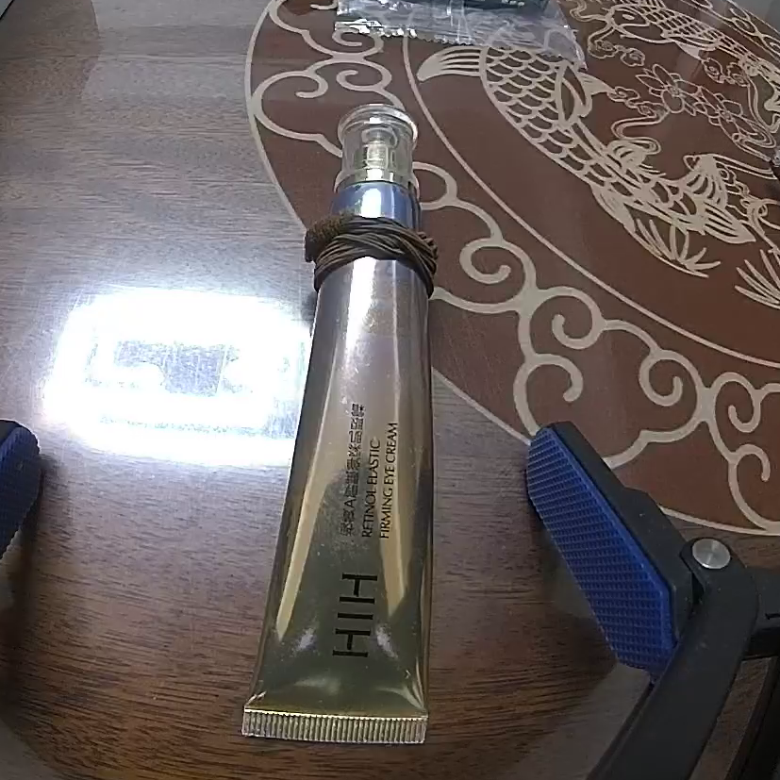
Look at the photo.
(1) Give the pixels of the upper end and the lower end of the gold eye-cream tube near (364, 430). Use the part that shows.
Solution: (380, 106) and (327, 747)
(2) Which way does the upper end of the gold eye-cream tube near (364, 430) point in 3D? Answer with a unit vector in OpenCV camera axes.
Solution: [0.04, -0.94, 0.35]
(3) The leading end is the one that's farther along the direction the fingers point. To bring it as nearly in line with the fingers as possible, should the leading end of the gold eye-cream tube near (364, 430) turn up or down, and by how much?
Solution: Turn it down by 43°
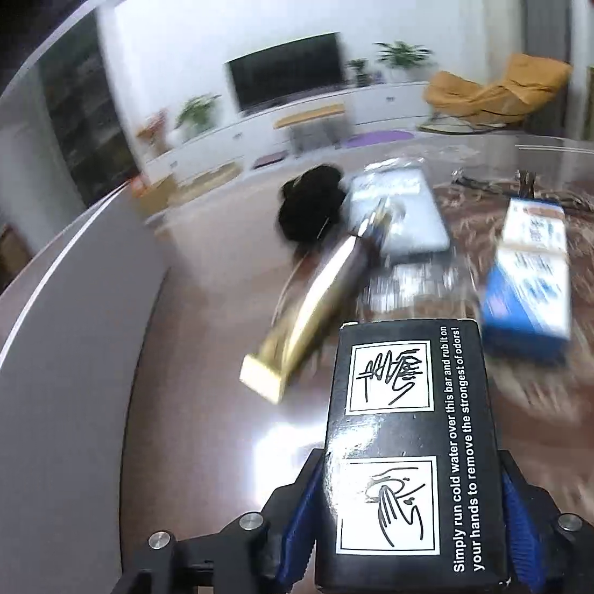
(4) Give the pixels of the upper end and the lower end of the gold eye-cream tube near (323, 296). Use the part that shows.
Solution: (395, 205) and (258, 393)
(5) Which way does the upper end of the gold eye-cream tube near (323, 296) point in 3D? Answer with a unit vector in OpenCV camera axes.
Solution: [0.58, -0.80, 0.15]
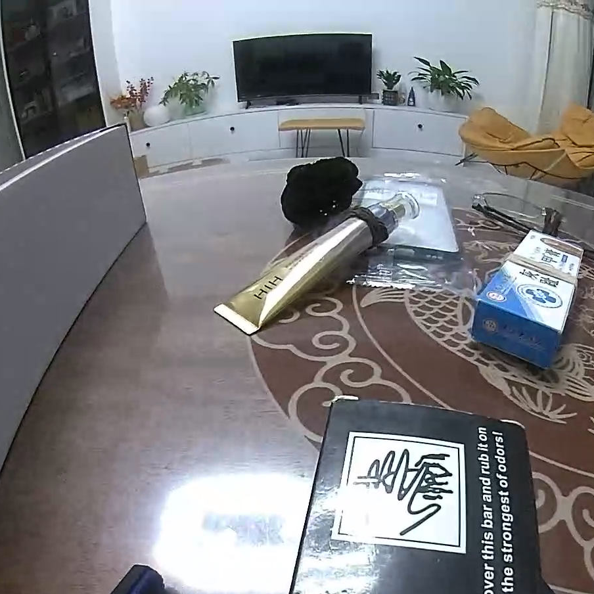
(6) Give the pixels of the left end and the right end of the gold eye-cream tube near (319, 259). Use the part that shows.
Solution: (228, 328) and (414, 198)
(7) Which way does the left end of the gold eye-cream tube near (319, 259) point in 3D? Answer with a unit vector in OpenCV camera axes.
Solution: [-0.75, 0.59, -0.30]
